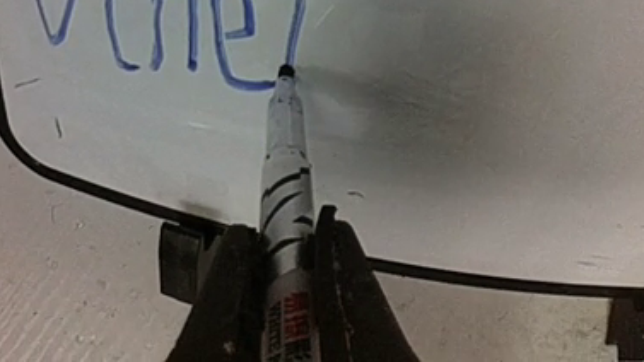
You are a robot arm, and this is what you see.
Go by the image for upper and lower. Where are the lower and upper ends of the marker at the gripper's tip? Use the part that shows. column 288, row 361 and column 286, row 65
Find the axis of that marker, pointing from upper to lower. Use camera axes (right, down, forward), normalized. [0.05, 0.64, -0.76]
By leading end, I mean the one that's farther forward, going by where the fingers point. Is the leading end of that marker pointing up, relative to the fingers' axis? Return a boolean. false
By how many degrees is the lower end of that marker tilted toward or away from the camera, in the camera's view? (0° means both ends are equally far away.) toward the camera by 51°
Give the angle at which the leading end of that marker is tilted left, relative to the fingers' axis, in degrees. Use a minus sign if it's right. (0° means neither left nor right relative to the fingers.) 0
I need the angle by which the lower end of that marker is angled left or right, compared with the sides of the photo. 0°
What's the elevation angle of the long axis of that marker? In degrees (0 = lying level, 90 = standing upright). 37°
